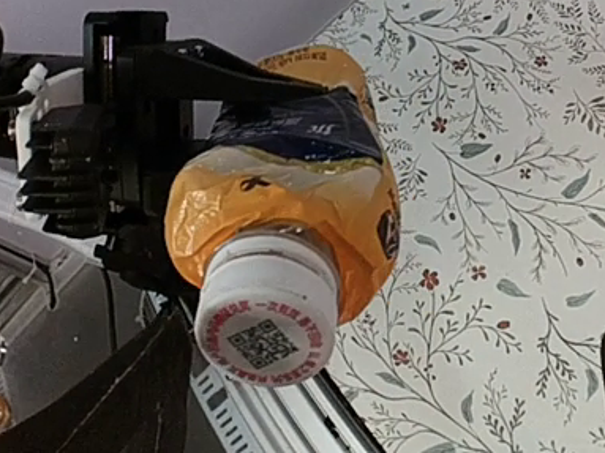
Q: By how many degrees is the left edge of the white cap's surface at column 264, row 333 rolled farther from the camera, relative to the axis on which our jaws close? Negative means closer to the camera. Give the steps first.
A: Normal (right, down, forward): [-0.02, 0.54, -0.84]
Line between the fingertips: [0.99, 0.00, -0.17]
Result: -7
